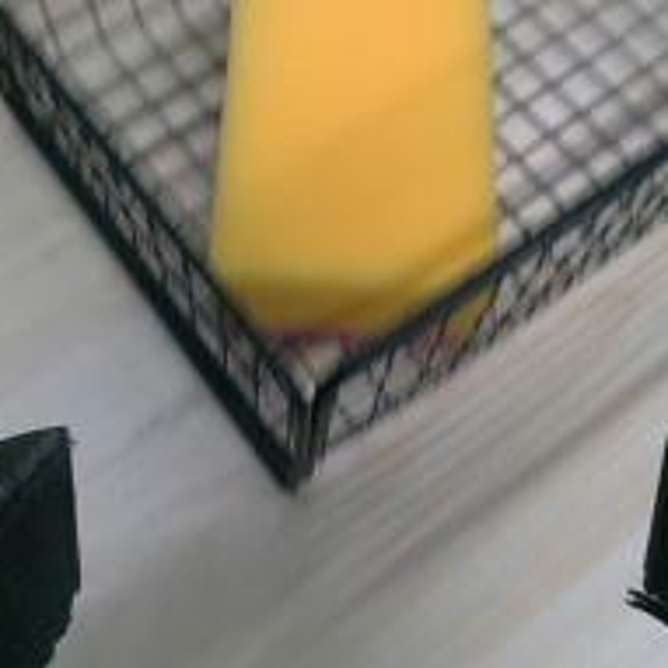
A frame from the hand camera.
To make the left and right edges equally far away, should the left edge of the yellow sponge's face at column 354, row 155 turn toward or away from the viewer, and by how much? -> Turn it 6 deg away from the viewer.
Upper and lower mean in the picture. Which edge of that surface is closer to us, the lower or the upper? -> The lower edge.
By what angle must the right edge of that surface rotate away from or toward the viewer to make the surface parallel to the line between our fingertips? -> Turn it 1 deg toward the viewer.
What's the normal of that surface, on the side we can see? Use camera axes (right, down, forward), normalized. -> x=0.06, y=-0.38, z=-0.92
